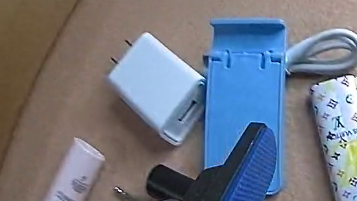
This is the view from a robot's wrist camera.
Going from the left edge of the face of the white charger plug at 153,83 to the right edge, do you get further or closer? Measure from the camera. Closer.
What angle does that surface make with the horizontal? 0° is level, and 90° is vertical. 1°.
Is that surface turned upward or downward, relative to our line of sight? Upward.
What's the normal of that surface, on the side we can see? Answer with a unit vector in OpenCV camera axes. x=-0.42, y=-0.38, z=-0.82
